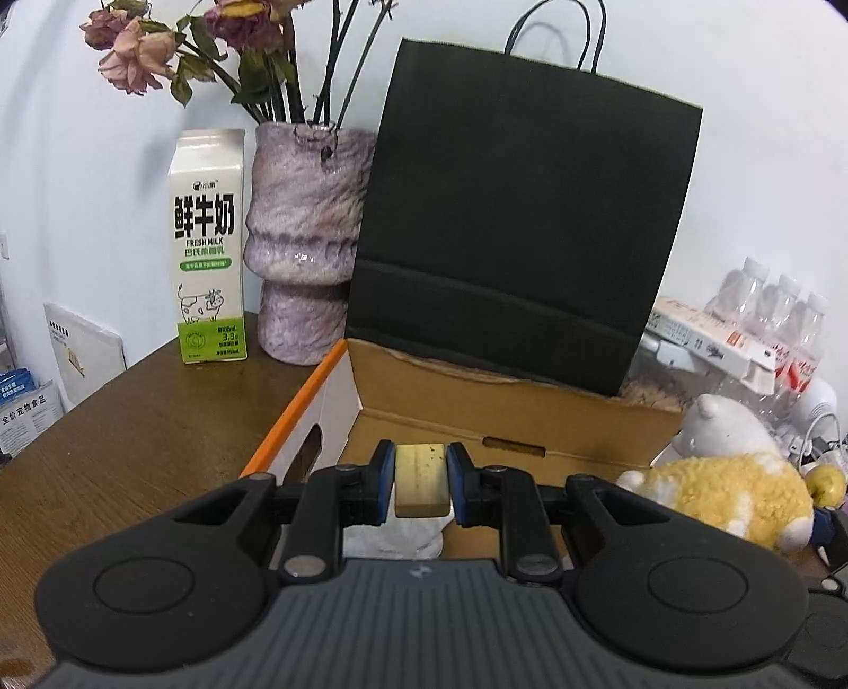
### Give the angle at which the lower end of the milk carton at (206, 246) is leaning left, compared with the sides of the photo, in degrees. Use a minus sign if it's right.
-1

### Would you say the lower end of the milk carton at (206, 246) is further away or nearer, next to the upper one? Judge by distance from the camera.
further away

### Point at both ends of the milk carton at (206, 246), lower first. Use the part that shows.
(214, 363) and (212, 129)

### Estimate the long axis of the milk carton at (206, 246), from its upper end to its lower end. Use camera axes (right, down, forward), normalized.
x=-0.15, y=0.89, z=0.43

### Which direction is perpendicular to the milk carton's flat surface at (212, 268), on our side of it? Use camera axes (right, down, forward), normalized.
x=0.40, y=0.46, z=-0.79

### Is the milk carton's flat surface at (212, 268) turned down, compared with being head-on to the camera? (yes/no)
yes

